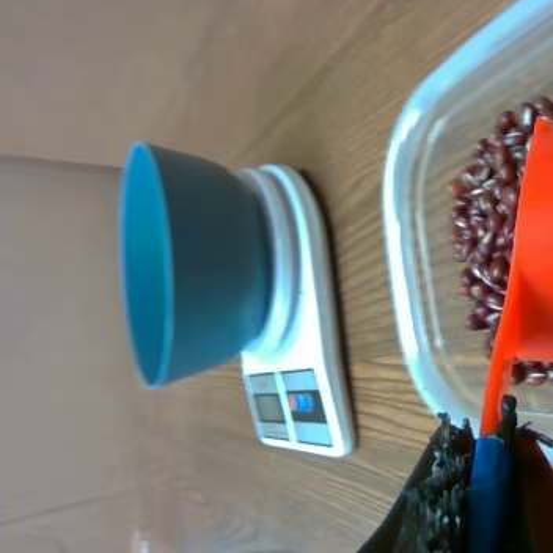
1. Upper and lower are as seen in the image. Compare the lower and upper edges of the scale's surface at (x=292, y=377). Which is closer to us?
the upper edge
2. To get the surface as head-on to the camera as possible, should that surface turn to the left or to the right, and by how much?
turn it 67° to the right
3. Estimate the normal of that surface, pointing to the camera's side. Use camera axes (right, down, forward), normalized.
(-0.91, 0.13, -0.38)
